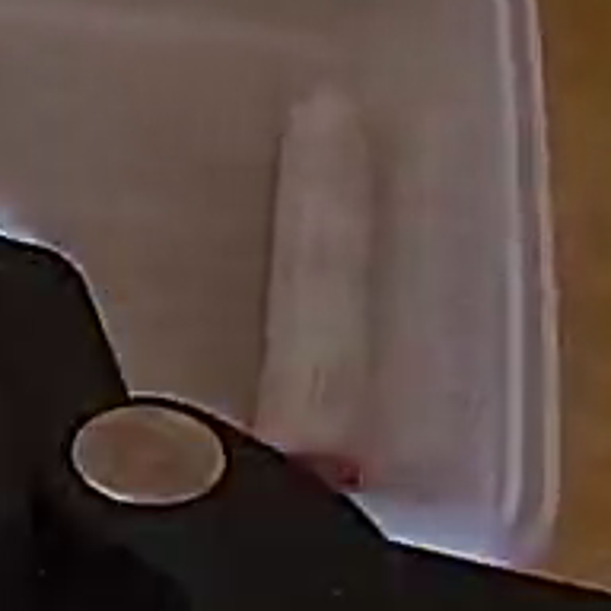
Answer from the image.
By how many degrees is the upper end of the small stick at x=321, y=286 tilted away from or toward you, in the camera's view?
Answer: away by 40°
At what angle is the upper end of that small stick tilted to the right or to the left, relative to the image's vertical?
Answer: right by 3°
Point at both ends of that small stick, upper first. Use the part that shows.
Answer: x=327, y=80 and x=308, y=492
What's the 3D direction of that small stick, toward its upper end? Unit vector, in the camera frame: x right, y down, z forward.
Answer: x=0.02, y=-0.77, z=0.63
